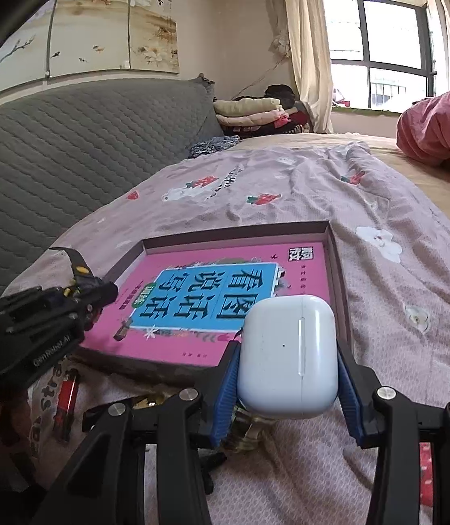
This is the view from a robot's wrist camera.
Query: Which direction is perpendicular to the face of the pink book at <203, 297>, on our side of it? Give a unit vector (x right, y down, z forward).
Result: (-0.23, -0.84, -0.49)
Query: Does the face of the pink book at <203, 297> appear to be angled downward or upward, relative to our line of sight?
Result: up
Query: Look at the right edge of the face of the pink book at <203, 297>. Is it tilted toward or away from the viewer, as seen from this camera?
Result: toward
